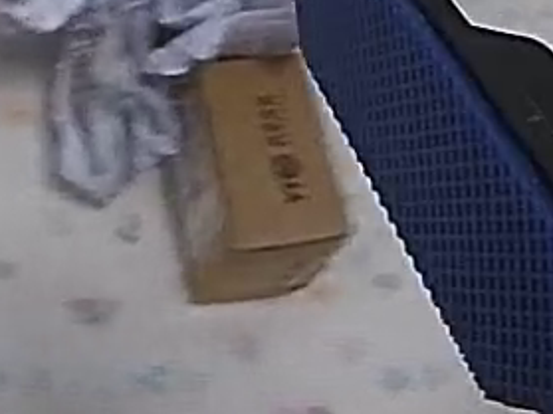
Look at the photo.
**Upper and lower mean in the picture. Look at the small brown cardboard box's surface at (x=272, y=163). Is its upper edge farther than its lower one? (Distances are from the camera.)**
yes

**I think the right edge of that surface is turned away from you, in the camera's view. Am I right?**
yes

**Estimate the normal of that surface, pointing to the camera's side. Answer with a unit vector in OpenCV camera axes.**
[0.31, -0.40, -0.86]

